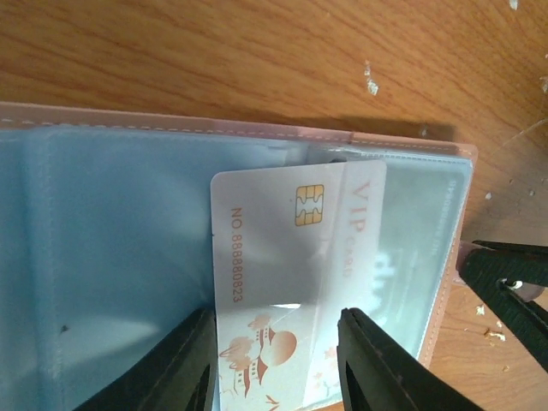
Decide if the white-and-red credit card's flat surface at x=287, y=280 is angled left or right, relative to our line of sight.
right
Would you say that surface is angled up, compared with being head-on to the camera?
no
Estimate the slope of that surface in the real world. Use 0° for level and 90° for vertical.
3°
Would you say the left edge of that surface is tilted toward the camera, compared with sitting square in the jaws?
yes
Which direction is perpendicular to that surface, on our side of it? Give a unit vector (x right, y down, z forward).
x=0.45, y=0.28, z=-0.85
